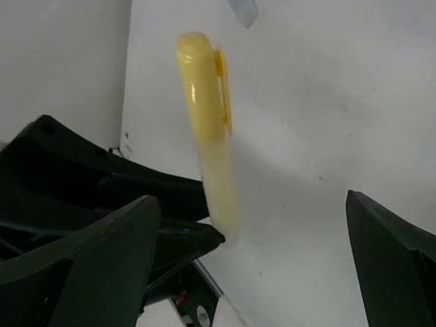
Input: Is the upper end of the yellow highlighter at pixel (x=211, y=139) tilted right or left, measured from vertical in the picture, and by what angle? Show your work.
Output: Ends: upper (x=195, y=32); lower (x=228, y=244)
Result: 9 degrees left
